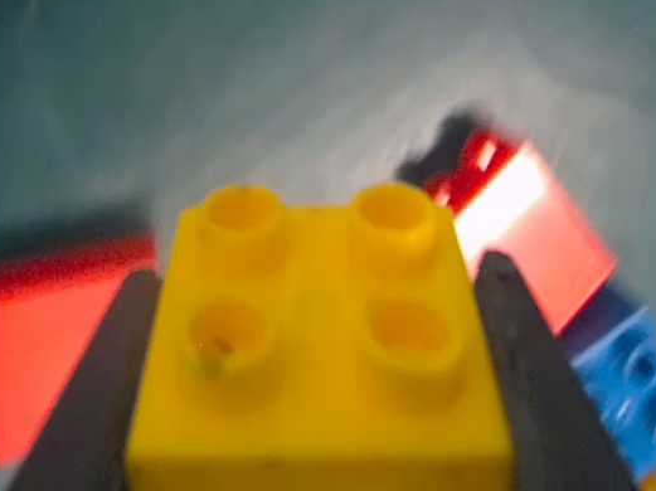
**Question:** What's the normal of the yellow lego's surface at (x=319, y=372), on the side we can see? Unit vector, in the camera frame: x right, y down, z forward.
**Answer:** (0.02, -0.68, -0.73)

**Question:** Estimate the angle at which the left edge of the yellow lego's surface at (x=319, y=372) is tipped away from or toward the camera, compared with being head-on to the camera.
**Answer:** toward the camera by 1 degree

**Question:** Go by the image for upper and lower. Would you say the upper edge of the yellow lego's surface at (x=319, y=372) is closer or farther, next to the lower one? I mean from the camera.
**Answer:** farther

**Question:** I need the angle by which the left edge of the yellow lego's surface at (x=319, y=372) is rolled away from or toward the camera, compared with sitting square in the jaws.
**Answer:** toward the camera by 1 degree

